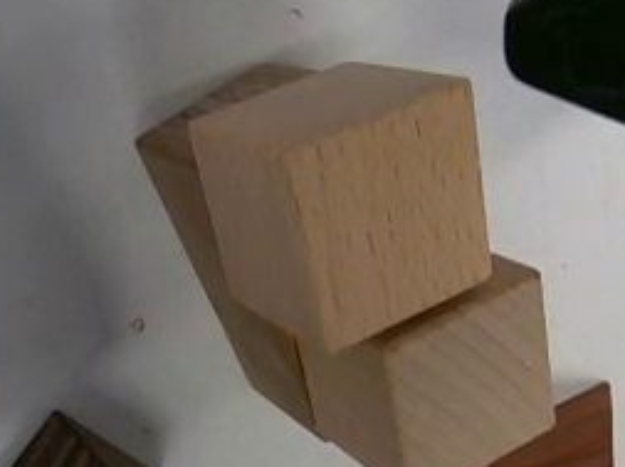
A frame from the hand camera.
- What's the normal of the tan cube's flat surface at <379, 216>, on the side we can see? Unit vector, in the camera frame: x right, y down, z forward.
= x=0.50, y=0.21, z=-0.84
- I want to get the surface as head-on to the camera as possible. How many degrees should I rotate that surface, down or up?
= turn it 14 degrees up
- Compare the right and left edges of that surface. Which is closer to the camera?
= the left edge
